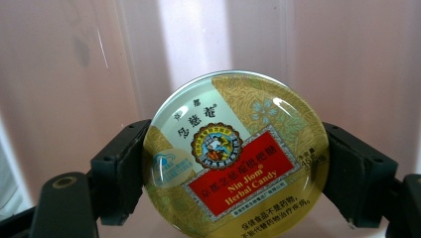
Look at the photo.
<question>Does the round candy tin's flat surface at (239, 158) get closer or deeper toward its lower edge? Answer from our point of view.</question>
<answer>Deeper</answer>
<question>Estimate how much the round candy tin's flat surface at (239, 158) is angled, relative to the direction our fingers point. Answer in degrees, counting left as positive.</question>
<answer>3</answer>
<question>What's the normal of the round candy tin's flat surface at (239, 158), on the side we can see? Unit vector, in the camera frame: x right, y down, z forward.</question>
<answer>[-0.05, 0.24, -0.97]</answer>
